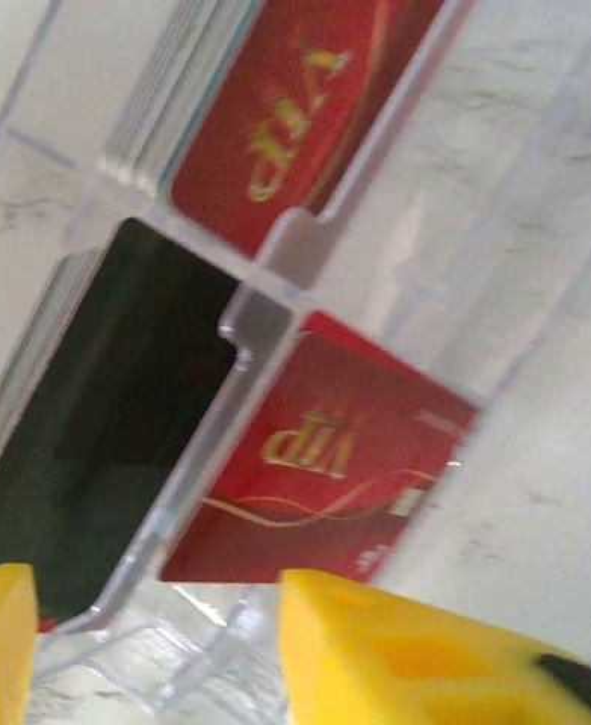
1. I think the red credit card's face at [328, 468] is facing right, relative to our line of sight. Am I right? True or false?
true
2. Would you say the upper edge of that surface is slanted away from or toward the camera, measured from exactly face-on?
toward the camera
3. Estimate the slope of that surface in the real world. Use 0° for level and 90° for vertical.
62°
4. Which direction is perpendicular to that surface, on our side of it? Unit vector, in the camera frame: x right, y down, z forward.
[0.66, 0.44, -0.61]
